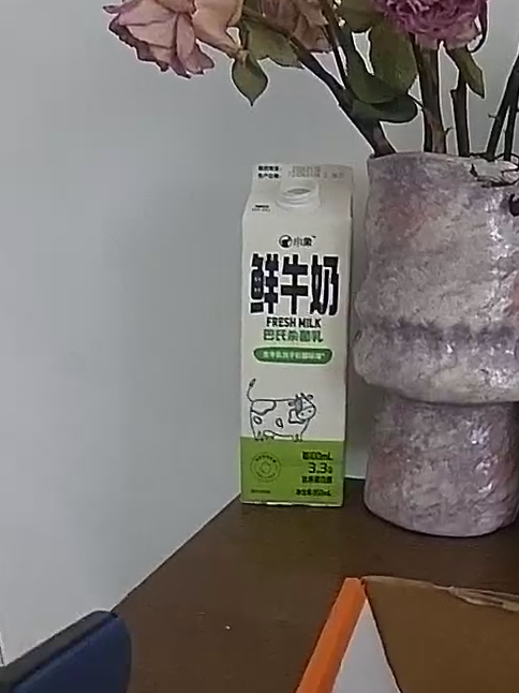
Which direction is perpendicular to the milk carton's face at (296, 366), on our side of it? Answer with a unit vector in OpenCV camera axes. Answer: x=-0.14, y=0.16, z=-0.98
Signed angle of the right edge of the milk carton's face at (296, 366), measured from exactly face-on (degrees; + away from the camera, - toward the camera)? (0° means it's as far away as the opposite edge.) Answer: -5
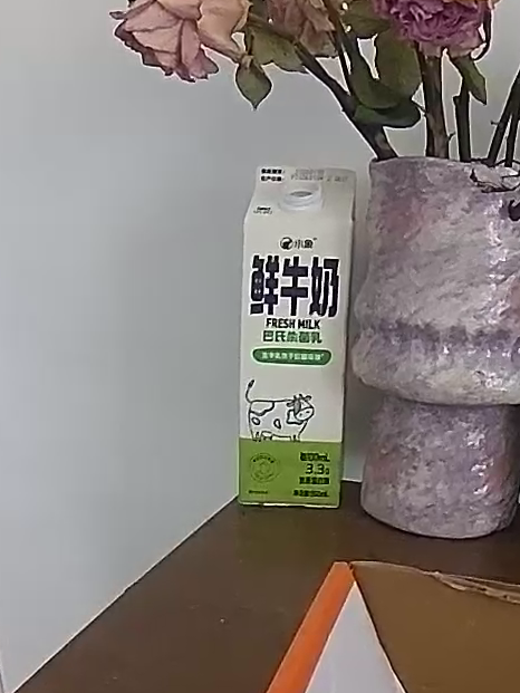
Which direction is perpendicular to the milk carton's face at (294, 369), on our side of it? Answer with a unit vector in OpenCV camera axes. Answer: x=-0.14, y=0.15, z=-0.98
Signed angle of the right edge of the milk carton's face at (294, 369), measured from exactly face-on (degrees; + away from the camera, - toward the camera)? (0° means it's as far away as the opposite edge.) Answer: -6
